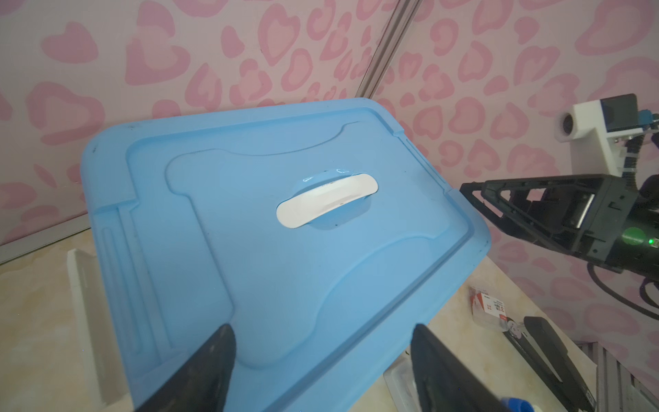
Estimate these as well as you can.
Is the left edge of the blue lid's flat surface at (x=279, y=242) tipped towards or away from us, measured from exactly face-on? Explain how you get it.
Normal (right, down, forward): (0.35, -0.55, -0.76)
Result: towards
